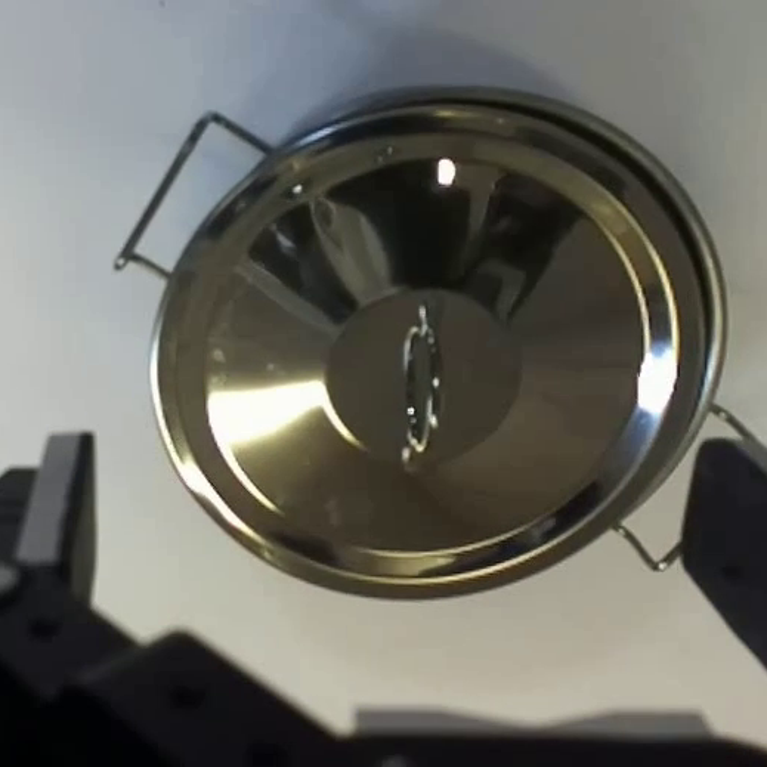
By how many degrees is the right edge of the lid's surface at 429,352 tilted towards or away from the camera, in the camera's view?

Away from the camera by 6 deg

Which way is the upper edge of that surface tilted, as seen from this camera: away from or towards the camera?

Towards the camera

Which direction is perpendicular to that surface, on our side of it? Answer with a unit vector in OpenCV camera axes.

(0.06, 0.38, -0.92)

